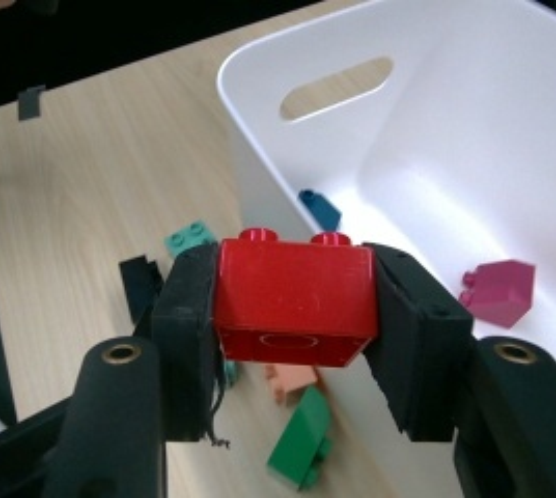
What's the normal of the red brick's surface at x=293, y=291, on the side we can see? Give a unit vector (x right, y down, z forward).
x=0.09, y=-0.36, z=-0.93

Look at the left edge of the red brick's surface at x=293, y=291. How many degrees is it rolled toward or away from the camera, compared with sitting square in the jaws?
Toward the camera by 2°.

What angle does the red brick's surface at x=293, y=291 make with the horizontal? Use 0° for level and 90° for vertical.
14°.

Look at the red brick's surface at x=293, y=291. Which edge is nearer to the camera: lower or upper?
The lower edge.

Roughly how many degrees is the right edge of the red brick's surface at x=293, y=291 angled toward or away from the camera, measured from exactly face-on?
Away from the camera by 8°.

